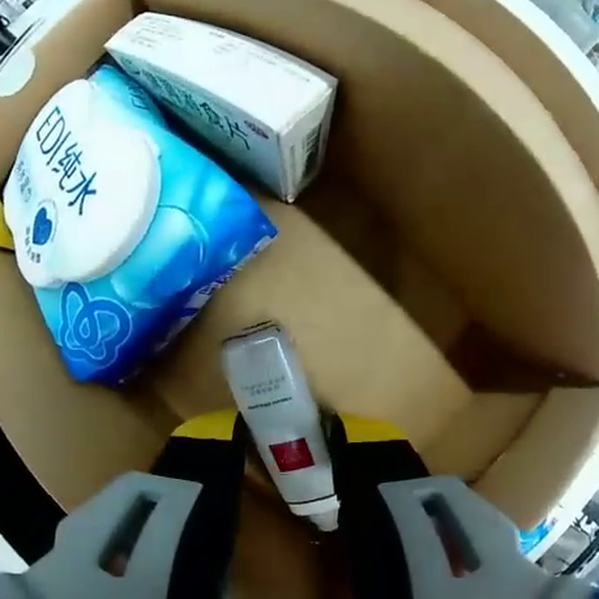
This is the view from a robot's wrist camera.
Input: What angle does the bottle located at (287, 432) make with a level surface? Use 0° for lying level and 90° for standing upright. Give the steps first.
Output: Ends: upper (253, 326); lower (323, 533)
Axis, lower to upper (right, down, forward): [-0.28, -0.96, -0.02]
Up: [0.03, 0.01, -1.00]
Result: 0 degrees.
